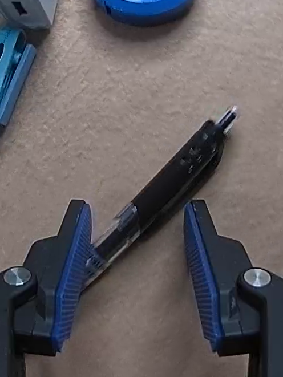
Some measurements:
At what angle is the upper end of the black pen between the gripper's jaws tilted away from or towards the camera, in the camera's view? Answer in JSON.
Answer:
{"direction": "away", "degrees": 1}
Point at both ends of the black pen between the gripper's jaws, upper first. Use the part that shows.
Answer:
[239, 111] and [76, 278]
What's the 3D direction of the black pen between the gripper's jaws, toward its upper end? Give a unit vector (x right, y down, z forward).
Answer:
x=0.70, y=-0.71, z=0.00
